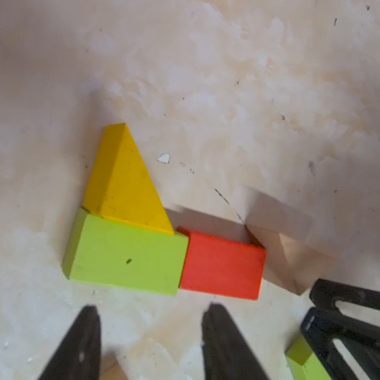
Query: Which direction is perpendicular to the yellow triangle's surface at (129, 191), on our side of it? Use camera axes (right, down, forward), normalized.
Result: x=0.53, y=0.09, z=-0.84
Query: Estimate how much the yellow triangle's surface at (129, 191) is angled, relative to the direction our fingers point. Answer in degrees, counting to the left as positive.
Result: -29
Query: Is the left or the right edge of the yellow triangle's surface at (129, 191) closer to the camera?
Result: The left edge.
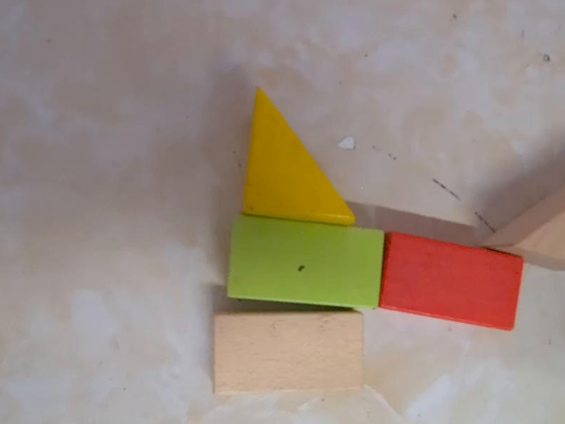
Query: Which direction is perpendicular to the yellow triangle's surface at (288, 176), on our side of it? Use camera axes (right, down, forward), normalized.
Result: x=0.10, y=-0.13, z=-0.99
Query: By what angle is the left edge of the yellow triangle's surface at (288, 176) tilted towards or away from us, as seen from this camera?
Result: 6° towards us.
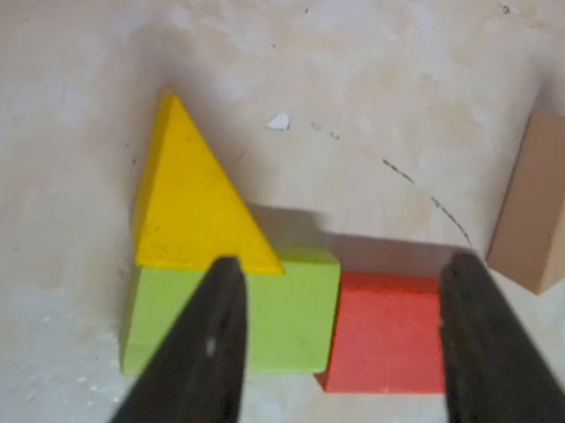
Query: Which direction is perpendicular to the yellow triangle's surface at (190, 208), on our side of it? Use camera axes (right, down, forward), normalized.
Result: x=0.26, y=0.23, z=-0.94
